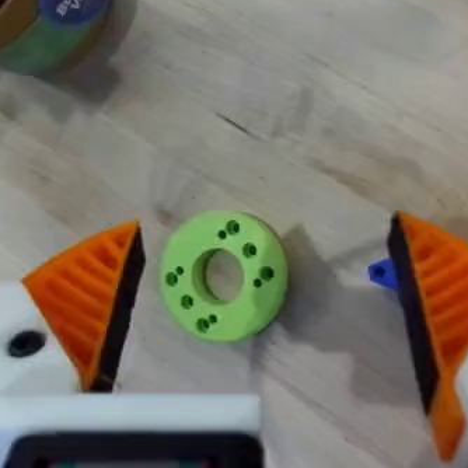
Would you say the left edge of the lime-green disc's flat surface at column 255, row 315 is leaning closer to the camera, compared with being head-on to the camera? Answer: no
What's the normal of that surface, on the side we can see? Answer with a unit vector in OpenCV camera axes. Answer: [-0.34, -0.01, -0.94]
